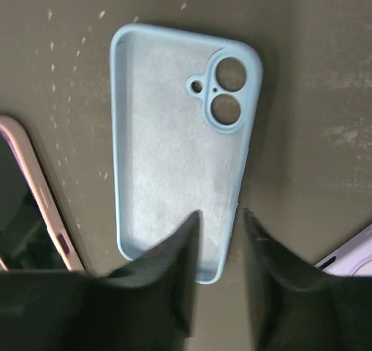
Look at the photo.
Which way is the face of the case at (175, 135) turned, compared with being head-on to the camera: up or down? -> Down
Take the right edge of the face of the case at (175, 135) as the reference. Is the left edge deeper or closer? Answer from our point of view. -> Deeper
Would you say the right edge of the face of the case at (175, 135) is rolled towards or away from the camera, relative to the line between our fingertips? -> Towards the camera
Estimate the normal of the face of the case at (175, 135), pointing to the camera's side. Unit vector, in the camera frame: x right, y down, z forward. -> x=-0.35, y=0.42, z=-0.84
